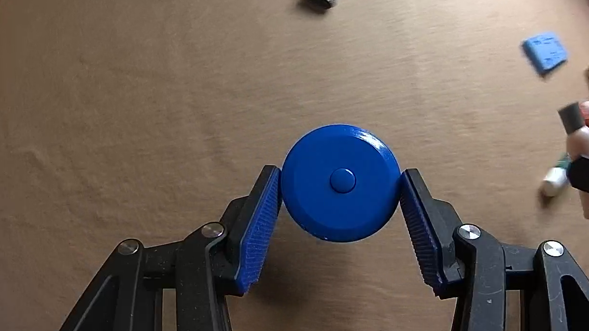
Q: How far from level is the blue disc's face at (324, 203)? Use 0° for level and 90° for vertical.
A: 11 degrees
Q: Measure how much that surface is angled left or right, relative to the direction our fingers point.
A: Right by 3 degrees
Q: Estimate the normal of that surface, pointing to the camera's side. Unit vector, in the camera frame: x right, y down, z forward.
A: [-0.09, -0.16, -0.98]
